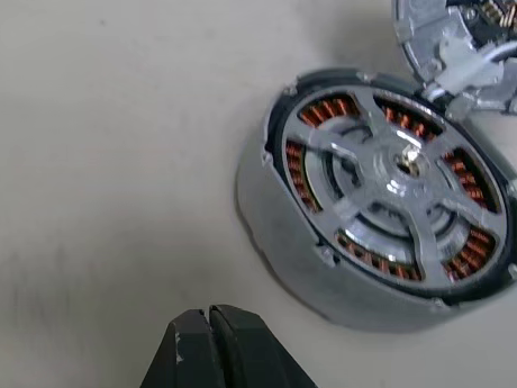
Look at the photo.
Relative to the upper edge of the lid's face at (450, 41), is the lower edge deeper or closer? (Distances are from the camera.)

closer

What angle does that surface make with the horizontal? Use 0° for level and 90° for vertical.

49°

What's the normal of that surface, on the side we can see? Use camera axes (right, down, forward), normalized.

(-0.25, -0.08, -0.97)

